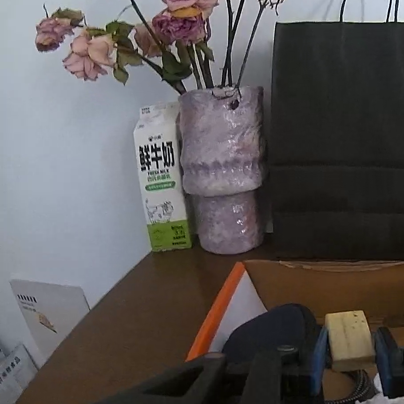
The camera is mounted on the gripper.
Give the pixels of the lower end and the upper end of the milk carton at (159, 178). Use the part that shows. (173, 251) and (152, 105)
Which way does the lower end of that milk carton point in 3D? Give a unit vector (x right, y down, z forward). (0.16, 0.96, 0.21)
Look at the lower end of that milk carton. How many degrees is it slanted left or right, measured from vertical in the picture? right by 8 degrees
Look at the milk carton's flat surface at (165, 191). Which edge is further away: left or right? left
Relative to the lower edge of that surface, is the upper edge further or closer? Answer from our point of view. closer
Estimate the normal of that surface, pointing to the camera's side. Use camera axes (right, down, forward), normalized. (-0.17, 0.25, -0.96)
